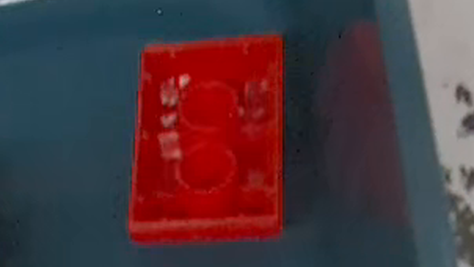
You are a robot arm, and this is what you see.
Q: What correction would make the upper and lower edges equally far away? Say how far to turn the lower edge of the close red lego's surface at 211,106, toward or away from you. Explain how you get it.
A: Normal (right, down, forward): (0.01, -0.55, -0.84)
Result: Turn it 34 degrees away from me
